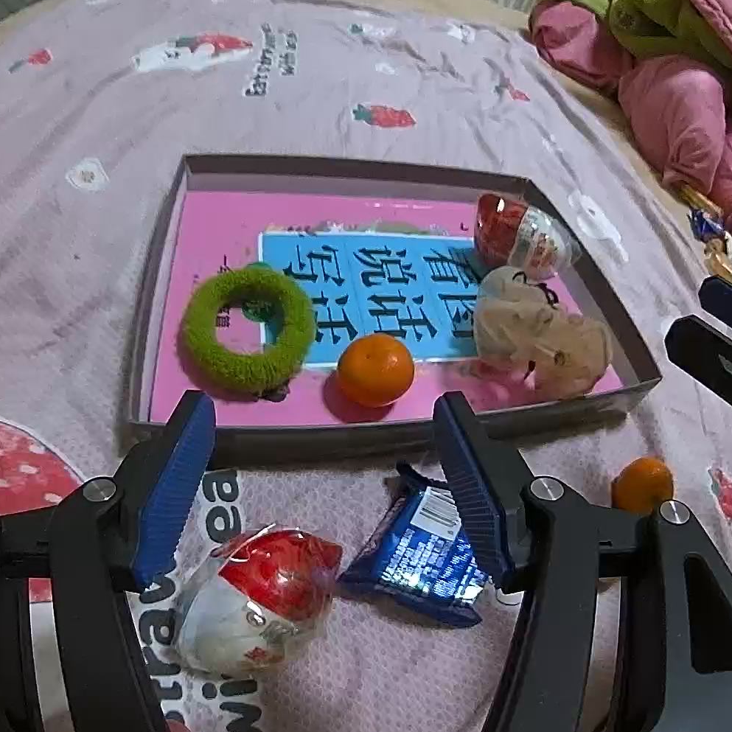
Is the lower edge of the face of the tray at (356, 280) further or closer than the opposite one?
Closer

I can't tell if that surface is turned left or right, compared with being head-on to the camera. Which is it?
Right

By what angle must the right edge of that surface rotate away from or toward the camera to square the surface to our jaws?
Turn it toward the camera by 7 degrees

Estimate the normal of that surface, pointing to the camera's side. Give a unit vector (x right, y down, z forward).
(0.20, -0.57, -0.80)

